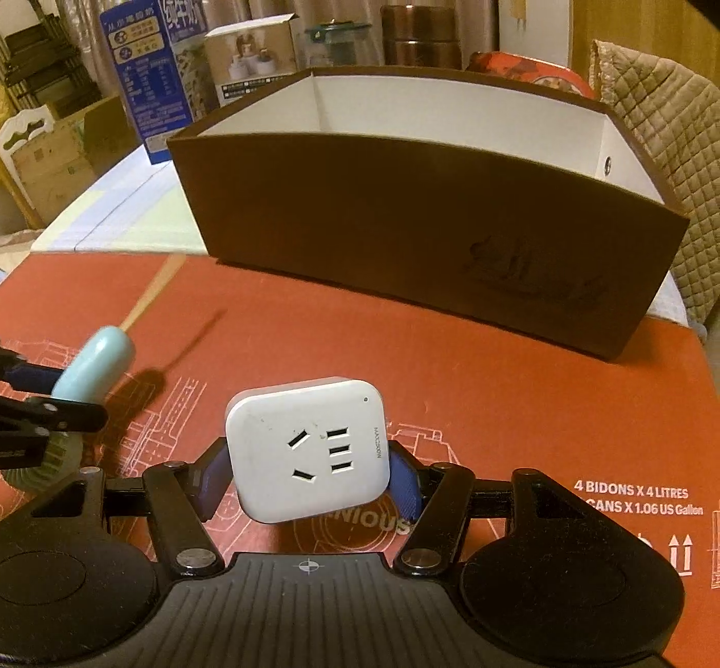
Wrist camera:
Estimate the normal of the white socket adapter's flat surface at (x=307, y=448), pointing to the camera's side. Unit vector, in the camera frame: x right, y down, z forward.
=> [0.32, -0.06, -0.95]
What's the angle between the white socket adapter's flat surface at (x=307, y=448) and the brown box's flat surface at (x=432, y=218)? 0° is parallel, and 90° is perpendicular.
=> 68 degrees
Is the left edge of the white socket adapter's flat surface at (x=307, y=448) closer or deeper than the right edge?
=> closer
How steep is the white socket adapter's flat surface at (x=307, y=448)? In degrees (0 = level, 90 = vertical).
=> 43 degrees
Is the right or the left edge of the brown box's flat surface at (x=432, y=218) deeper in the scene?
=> the left edge
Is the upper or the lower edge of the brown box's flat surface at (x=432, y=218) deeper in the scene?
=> the lower edge
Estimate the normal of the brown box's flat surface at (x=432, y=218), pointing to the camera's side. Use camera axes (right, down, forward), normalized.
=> [-0.37, 0.73, -0.57]
